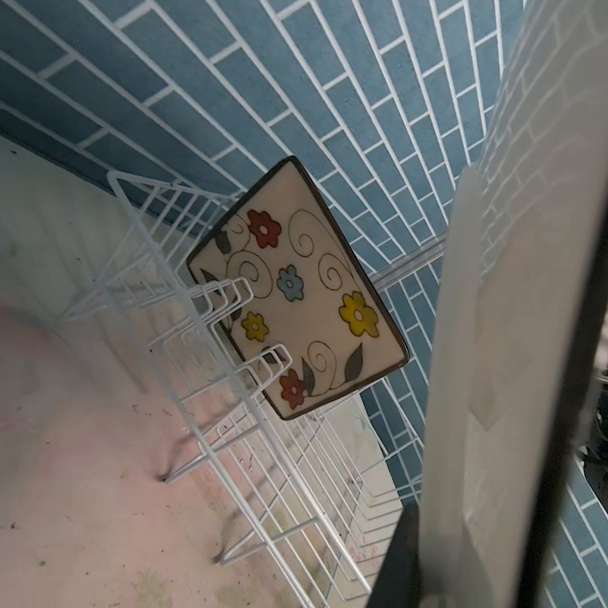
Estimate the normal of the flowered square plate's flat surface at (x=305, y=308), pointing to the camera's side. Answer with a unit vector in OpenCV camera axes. (-0.60, 0.34, -0.73)
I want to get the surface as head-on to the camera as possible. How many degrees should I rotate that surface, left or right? Turn it 39 deg right
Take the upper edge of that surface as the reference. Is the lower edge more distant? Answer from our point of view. Yes
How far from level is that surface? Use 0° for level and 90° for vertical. 68 deg
